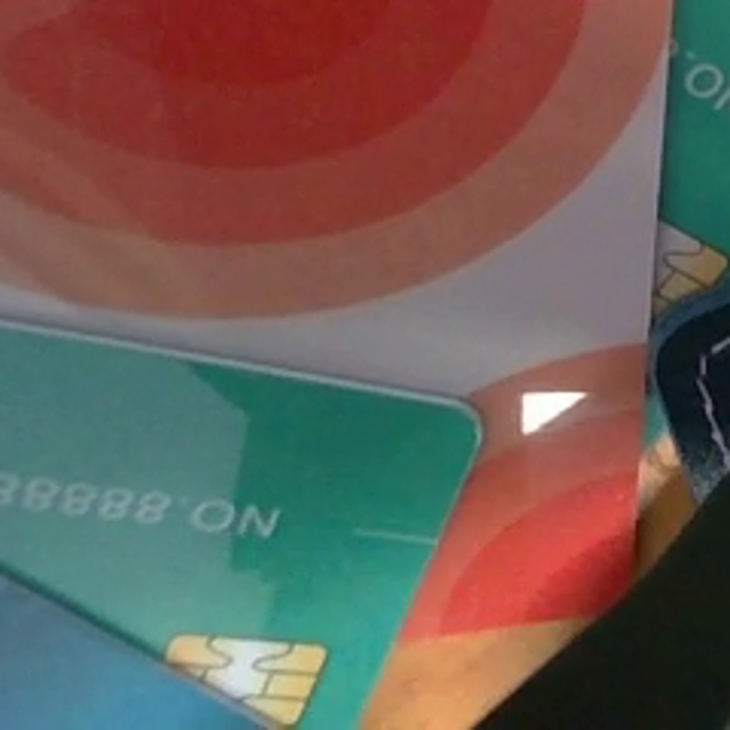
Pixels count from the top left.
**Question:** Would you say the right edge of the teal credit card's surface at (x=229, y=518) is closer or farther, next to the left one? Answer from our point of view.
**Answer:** Closer.

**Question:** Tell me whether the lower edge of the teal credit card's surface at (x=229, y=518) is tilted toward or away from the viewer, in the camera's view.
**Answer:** Away.

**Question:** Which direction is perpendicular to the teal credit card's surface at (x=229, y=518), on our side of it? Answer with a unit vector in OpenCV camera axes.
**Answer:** x=-0.09, y=0.57, z=-0.82

